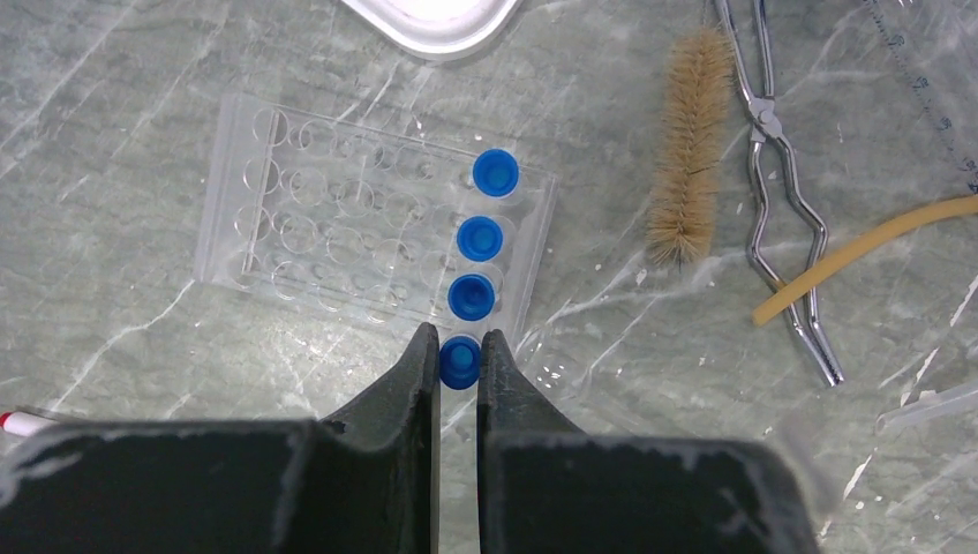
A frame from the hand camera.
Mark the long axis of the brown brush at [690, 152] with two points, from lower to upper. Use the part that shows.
[677, 263] and [703, 28]
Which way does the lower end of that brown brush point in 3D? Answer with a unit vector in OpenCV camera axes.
[-0.09, 0.99, 0.07]
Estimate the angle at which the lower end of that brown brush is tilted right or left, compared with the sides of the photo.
Left by 6 degrees
